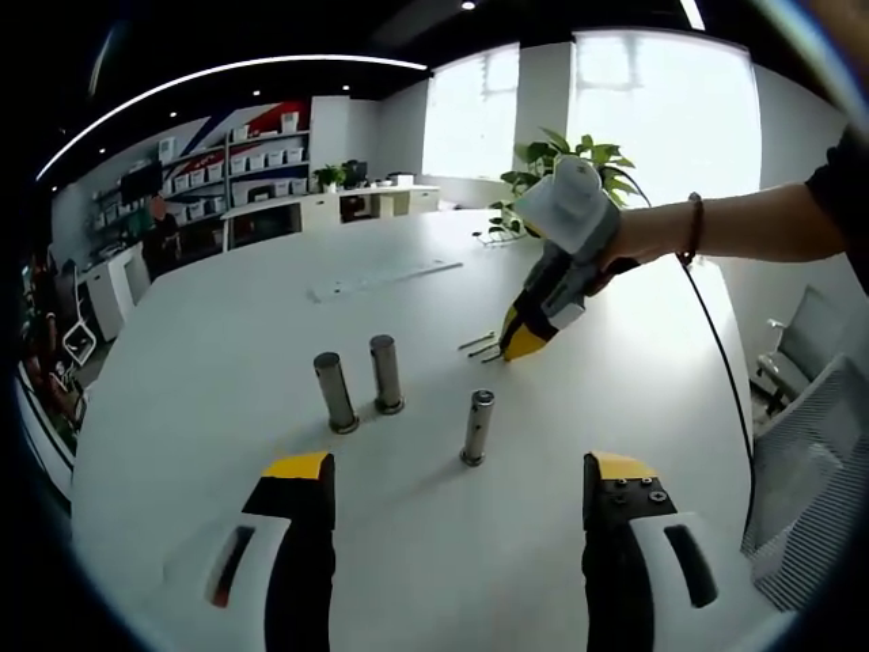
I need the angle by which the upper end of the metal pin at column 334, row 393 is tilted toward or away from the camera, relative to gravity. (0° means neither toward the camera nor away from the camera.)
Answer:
1 degree away from the camera
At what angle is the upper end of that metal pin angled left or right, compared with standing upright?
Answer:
0 degrees
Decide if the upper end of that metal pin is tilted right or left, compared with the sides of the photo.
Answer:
left
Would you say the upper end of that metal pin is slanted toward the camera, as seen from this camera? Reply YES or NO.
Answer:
YES
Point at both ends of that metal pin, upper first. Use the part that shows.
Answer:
column 324, row 352 and column 347, row 432
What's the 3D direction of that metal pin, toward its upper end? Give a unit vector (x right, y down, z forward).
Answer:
(0.01, -0.87, -0.50)
